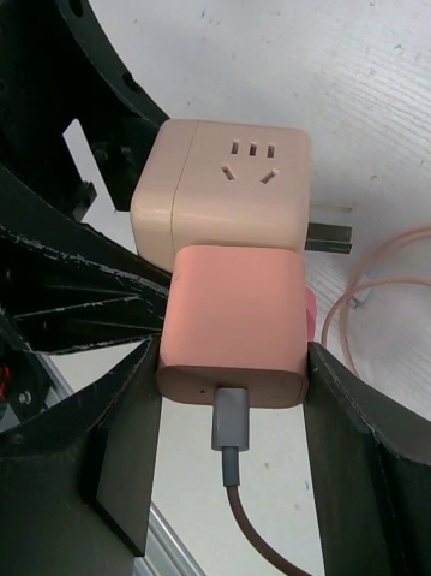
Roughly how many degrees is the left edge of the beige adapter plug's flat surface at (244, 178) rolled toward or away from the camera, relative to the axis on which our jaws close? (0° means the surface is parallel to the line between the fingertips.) 1 degree toward the camera
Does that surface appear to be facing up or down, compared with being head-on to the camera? Up
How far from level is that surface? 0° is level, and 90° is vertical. 53 degrees
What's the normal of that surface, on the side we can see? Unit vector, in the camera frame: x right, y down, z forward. [-0.02, -0.61, -0.79]
